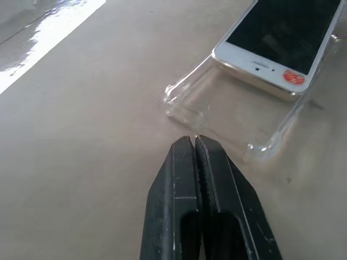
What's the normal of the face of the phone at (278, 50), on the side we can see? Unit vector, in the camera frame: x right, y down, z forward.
[-0.04, -0.47, -0.88]
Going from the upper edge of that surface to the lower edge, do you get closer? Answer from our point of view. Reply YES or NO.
YES
